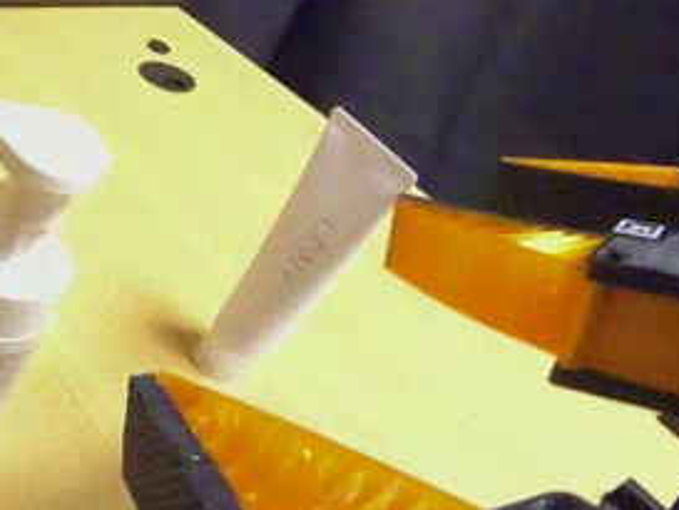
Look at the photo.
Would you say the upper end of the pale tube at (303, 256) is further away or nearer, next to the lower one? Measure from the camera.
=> nearer
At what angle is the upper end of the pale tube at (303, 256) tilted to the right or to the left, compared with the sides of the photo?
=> 36° right
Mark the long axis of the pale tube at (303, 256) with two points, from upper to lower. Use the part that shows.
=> (386, 131) and (211, 375)
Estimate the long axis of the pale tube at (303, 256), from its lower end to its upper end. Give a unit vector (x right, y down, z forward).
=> (0.46, -0.70, -0.55)
